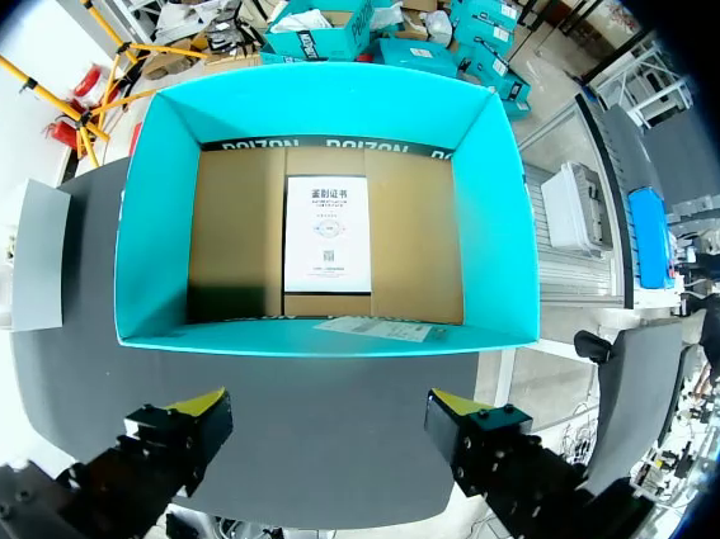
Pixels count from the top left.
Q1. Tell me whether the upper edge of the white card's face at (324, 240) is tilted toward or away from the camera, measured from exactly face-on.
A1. Away.

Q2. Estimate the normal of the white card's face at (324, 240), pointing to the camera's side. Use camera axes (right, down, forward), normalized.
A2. (0.11, -0.09, -0.99)

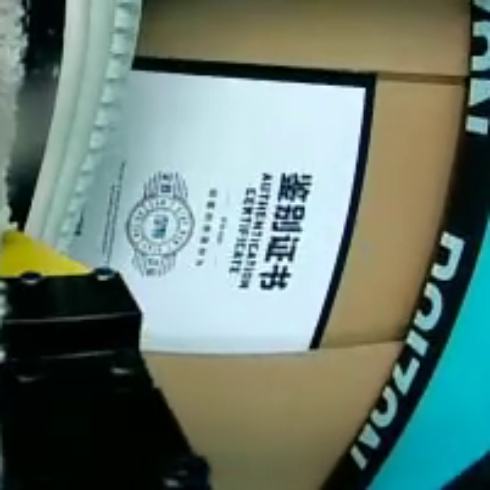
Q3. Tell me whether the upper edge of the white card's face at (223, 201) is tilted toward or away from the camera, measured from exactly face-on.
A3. Toward.

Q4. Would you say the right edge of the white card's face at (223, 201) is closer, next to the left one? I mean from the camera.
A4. No.

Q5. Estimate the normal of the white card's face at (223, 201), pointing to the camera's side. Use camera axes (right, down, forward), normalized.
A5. (0.20, 0.34, -0.92)

